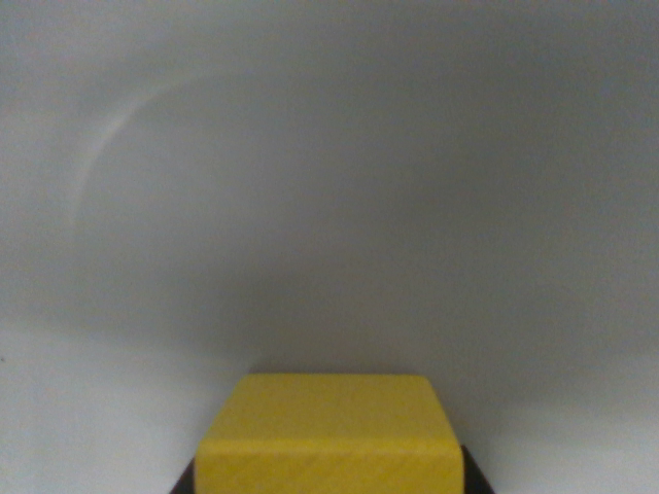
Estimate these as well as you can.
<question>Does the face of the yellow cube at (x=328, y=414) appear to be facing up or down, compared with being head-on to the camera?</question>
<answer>up</answer>
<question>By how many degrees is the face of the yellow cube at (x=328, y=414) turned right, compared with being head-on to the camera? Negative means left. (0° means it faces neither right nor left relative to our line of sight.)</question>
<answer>0</answer>
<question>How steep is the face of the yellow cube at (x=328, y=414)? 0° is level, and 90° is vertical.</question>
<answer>87 degrees</answer>
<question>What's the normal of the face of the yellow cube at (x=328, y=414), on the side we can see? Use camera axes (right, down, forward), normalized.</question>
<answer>[0.00, -0.99, -0.14]</answer>
